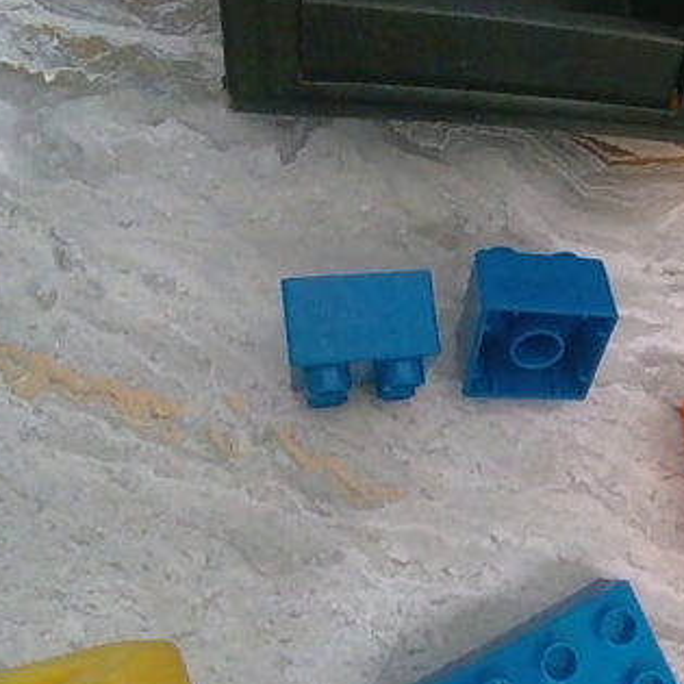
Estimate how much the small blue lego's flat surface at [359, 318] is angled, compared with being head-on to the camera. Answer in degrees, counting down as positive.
-13

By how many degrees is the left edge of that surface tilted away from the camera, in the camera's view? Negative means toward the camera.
-3

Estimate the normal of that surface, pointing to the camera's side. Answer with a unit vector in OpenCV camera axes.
[0.03, -0.20, -0.98]

